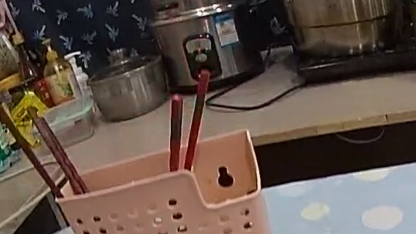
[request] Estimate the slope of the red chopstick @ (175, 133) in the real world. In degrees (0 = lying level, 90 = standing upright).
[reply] 61 deg
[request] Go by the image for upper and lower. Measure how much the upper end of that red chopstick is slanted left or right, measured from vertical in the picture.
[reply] 2 deg right
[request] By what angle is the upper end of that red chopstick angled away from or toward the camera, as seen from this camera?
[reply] 40 deg toward
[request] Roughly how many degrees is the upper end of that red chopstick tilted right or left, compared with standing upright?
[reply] 17 deg right
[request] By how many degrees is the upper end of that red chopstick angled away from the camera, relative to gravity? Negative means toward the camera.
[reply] -24
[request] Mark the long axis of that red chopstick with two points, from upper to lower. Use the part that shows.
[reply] (177, 94) and (174, 171)
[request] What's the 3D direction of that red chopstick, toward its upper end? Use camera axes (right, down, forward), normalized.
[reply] [0.08, -0.79, -0.61]
